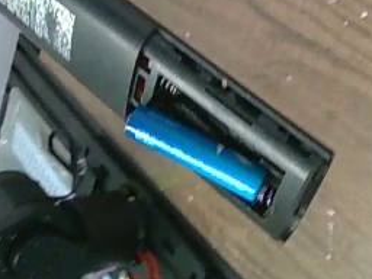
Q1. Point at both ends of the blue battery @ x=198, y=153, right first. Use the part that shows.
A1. x=267, y=191 and x=129, y=116

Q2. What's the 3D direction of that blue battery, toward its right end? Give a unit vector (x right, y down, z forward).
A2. (0.85, 0.46, -0.27)

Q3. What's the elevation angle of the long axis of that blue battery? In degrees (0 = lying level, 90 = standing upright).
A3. 26 deg.

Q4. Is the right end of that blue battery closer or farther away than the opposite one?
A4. Closer.

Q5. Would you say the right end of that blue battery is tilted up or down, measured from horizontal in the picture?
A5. Down.

